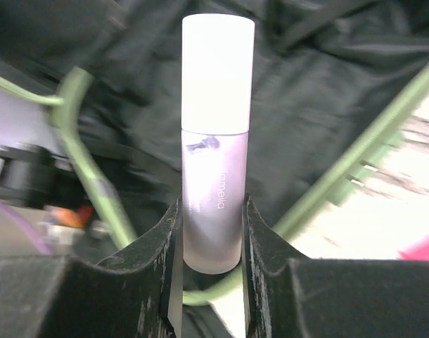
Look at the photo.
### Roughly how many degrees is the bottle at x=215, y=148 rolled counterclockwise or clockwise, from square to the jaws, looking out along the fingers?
3° clockwise

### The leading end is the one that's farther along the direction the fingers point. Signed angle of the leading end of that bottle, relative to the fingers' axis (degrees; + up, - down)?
58

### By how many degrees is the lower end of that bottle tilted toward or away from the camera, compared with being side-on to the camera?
17° away

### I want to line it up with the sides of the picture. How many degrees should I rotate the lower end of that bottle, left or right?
turn it 1° right

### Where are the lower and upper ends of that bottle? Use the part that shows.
x=212, y=273 and x=218, y=14

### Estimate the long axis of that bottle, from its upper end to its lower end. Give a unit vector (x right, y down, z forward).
[-0.02, 0.95, 0.31]

